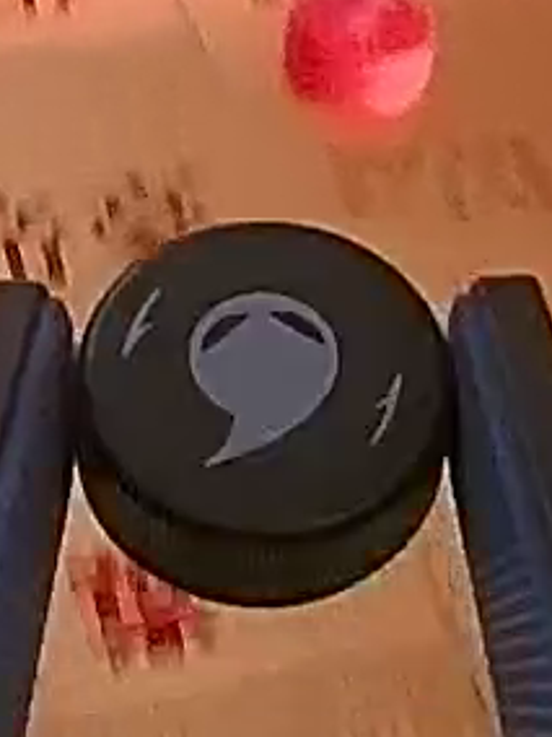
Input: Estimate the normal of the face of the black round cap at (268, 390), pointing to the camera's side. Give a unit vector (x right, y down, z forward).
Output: [0.02, -0.43, -0.90]
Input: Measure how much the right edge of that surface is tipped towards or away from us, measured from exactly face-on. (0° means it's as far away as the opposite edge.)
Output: Away by 1°
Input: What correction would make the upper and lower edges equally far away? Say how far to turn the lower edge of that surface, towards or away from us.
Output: Turn it away from us by 25°
